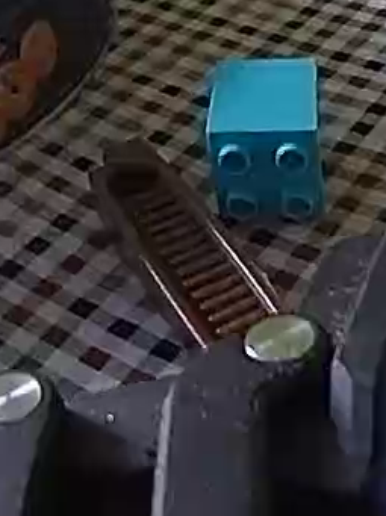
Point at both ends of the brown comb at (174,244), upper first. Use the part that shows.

(106,148) and (246,337)

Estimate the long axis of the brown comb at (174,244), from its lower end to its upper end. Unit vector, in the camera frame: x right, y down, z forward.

[-0.43, -0.56, 0.71]

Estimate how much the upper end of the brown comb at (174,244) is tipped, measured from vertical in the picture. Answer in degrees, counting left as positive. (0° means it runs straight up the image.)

37

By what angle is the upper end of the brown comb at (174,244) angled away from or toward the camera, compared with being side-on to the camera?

48° away from the camera

